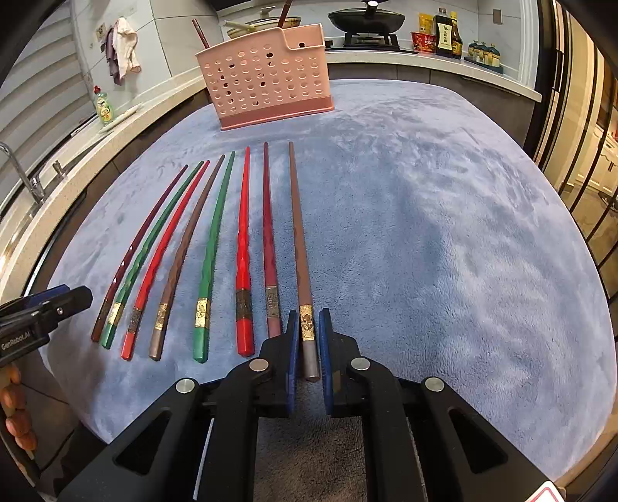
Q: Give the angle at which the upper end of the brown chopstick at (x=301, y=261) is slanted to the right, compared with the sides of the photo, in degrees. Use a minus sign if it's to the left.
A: -6
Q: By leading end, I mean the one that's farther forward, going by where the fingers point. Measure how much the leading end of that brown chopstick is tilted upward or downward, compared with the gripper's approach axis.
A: Upward by 37 degrees.
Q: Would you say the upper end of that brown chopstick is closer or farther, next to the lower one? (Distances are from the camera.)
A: Farther.
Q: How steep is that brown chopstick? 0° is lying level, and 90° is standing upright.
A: 1 degree.
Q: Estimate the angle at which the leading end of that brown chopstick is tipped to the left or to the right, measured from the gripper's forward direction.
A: To the left by 7 degrees.
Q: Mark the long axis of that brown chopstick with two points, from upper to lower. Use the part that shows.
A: (x=290, y=141) and (x=313, y=381)
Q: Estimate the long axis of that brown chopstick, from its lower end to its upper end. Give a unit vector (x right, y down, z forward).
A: (-0.10, -0.76, 0.64)
